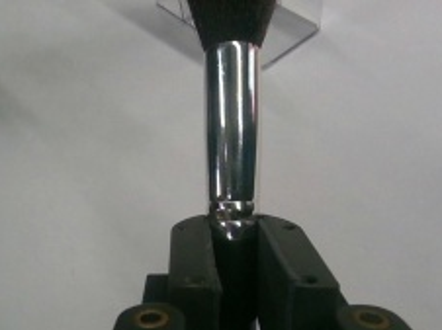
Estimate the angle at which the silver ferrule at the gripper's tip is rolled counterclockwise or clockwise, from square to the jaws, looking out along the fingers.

1 degree counterclockwise

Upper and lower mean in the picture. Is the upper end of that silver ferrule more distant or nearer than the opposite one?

More distant

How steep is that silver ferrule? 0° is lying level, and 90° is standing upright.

33 degrees

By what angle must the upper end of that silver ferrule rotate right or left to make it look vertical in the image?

0 degrees

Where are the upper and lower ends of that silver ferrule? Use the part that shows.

x=231, y=42 and x=232, y=239

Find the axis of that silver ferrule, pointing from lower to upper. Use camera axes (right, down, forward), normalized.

x=-0.01, y=-1.00, z=0.10

